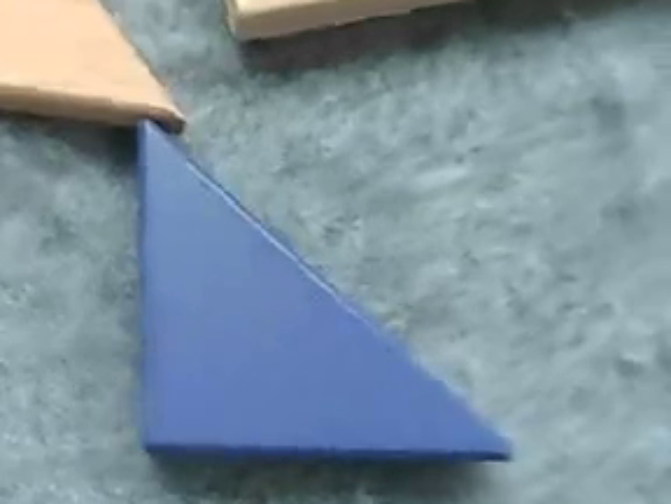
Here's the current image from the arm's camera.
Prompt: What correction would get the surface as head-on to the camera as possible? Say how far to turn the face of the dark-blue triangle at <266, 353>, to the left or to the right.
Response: turn it 6 degrees left

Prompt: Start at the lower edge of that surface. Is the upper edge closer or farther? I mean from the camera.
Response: farther

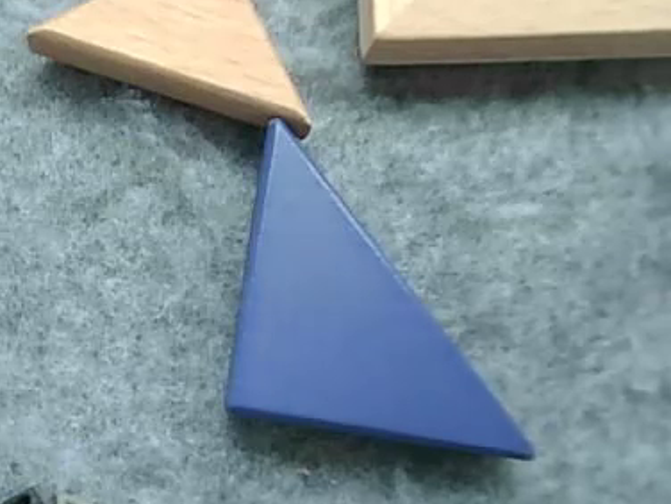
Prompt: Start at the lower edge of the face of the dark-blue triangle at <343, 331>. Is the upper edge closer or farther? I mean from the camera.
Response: farther

